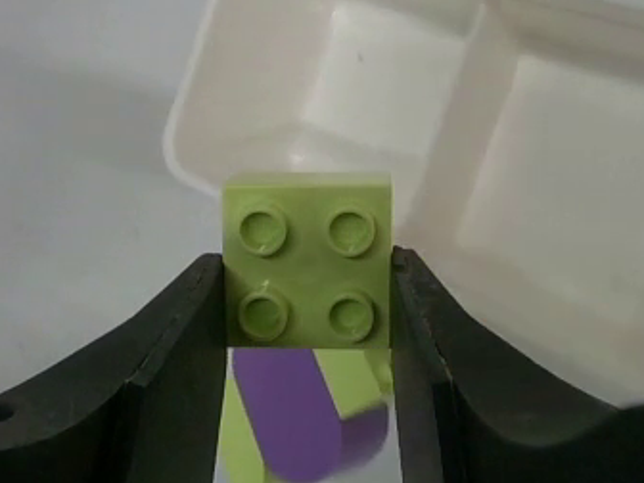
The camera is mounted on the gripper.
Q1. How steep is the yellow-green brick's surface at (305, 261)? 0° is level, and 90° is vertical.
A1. 36°.

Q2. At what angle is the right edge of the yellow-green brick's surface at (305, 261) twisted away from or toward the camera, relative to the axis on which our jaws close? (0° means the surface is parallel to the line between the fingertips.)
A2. 0°.

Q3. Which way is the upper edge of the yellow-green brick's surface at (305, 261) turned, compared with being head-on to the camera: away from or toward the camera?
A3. Toward the camera.

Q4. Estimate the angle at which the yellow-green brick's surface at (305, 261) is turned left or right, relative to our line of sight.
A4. 3° left.

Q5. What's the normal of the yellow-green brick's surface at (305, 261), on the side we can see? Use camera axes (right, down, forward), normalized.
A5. [-0.03, 0.15, -0.99]

